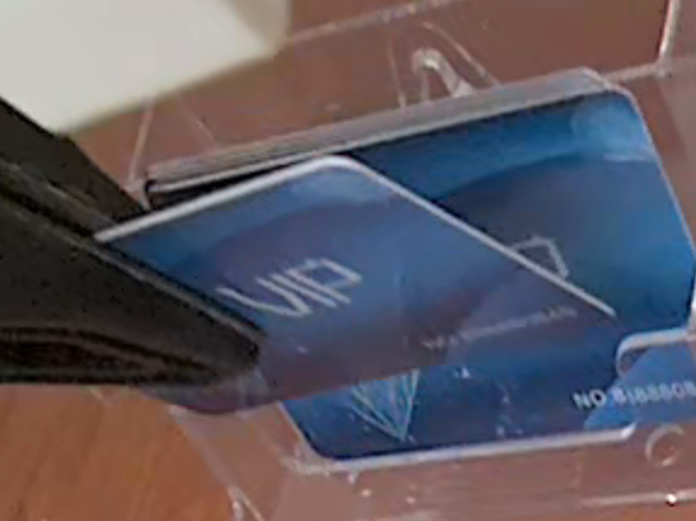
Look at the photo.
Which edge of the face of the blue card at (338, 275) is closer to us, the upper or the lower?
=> the upper edge
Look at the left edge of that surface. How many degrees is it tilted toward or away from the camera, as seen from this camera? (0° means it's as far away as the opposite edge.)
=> 2° away from the camera
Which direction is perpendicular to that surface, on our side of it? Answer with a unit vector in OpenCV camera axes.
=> (-0.02, 0.78, -0.63)
